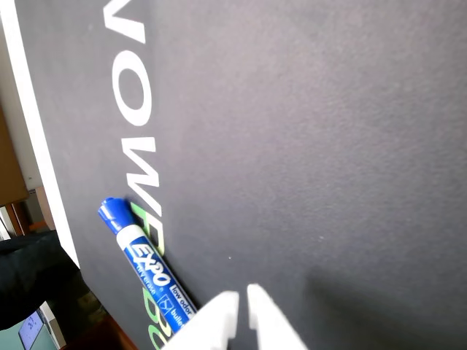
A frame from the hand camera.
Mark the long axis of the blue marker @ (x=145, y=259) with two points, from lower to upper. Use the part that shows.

(x=184, y=324) and (x=107, y=198)

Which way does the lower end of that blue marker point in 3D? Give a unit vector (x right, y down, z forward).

[0.61, 0.71, -0.33]

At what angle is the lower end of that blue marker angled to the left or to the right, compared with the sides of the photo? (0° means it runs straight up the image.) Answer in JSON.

{"direction": "right", "degrees": 31}

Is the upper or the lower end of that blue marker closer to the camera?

lower

